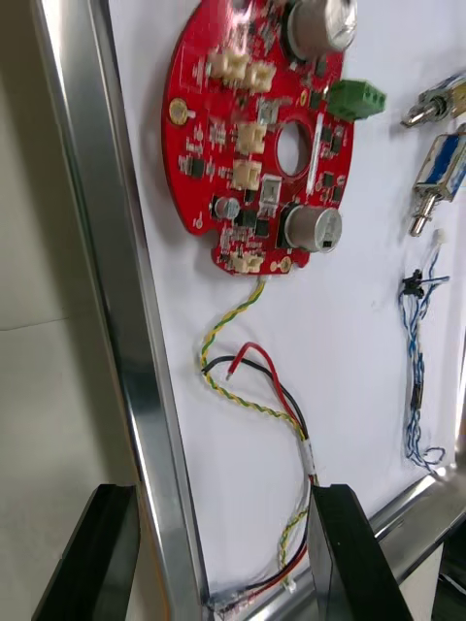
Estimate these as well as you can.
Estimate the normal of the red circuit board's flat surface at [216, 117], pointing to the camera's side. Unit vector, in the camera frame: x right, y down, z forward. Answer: [0.59, 0.25, -0.77]
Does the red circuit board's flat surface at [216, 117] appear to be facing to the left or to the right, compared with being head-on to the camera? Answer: Right.
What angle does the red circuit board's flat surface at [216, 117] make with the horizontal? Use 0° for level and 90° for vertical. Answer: 2°.
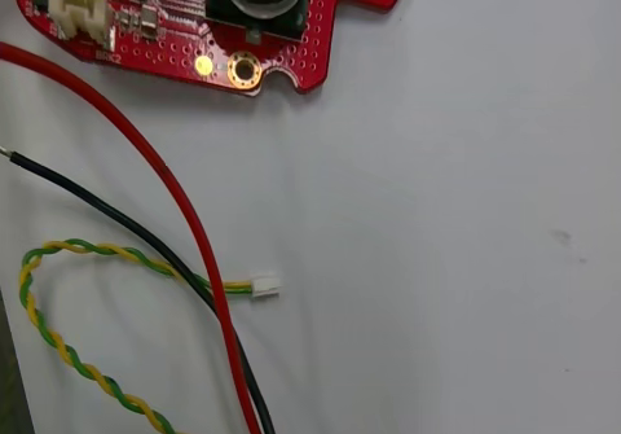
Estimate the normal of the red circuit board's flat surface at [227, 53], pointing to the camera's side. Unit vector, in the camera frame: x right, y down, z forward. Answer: [0.21, -0.07, -0.98]
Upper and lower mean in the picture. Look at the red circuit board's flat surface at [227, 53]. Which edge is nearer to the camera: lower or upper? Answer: Lower.
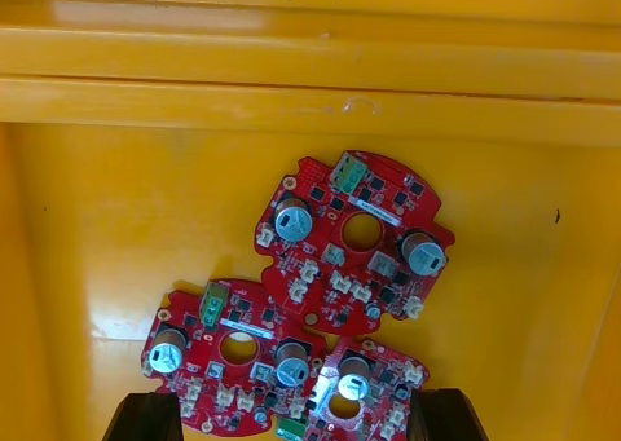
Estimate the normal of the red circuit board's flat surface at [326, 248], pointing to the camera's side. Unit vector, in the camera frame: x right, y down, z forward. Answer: [0.09, 0.29, -0.95]
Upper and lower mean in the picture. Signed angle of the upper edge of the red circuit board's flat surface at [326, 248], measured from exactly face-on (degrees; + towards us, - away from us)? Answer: 20
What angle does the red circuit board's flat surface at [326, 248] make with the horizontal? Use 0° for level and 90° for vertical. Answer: 10°.
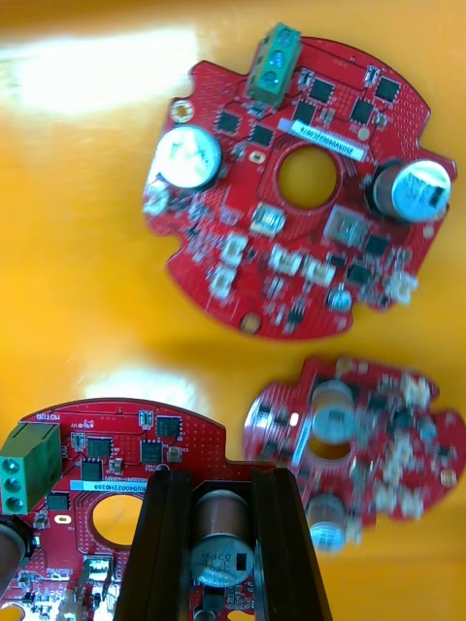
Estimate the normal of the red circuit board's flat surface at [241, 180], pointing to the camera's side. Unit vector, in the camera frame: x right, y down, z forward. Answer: [0.02, 0.29, -0.96]
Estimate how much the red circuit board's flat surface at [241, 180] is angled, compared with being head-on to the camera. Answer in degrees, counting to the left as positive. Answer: -2
